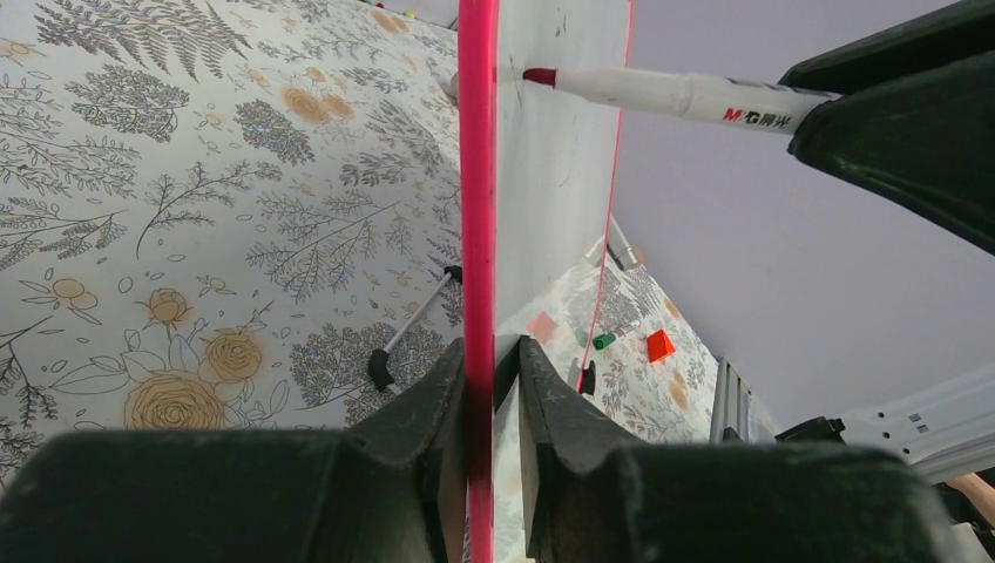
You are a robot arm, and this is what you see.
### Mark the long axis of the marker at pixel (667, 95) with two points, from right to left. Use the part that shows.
(831, 118) and (523, 75)

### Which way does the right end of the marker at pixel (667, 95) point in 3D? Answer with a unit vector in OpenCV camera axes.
[0.99, 0.13, 0.00]

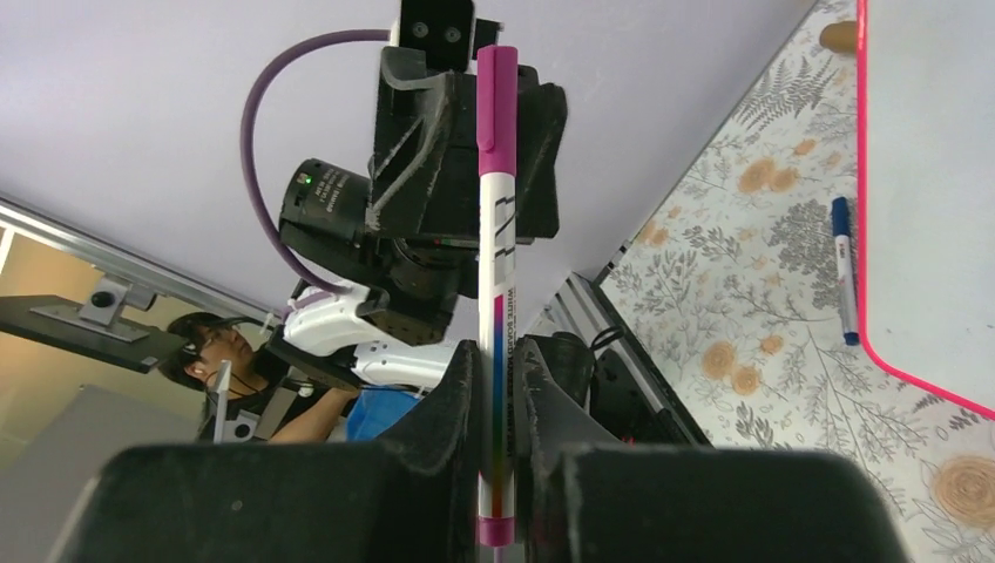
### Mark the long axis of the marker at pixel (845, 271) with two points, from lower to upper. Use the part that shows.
(852, 345) and (837, 197)

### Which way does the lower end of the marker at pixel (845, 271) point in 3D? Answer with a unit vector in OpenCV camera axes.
[-0.24, 0.85, -0.47]

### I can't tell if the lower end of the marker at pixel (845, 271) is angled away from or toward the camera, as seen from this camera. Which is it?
toward

